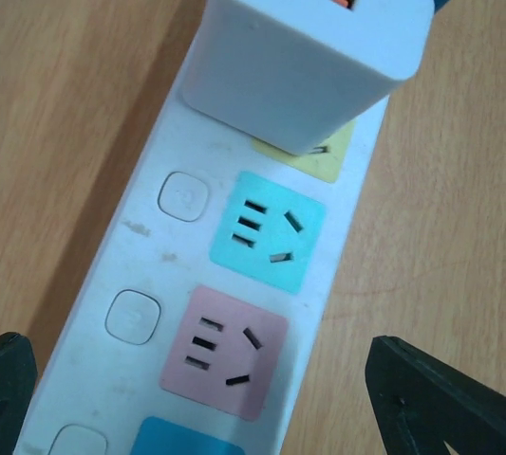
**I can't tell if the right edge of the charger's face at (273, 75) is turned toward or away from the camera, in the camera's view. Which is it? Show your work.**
Normal (right, down, forward): [-0.34, 0.91, -0.26]
Result: toward

